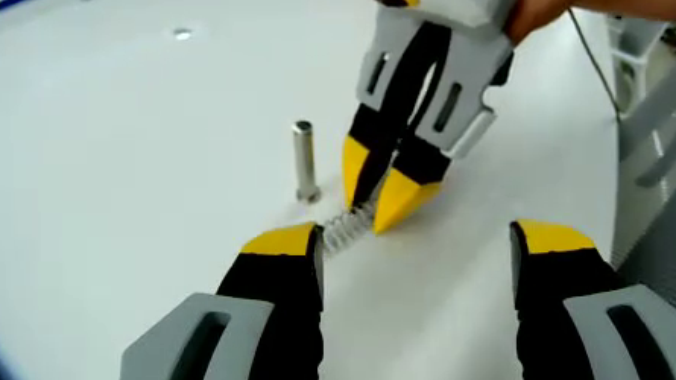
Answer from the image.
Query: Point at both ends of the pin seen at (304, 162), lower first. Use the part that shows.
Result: (308, 203) and (301, 120)
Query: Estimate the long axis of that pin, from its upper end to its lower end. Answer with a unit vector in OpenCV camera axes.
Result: [0.00, 0.67, 0.74]
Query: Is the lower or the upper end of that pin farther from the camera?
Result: Lower.
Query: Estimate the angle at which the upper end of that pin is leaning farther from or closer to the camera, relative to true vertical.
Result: 1° closer.
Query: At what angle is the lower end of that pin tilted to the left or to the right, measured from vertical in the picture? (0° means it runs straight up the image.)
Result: 5° right.
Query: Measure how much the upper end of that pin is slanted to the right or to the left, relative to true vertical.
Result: 0°.
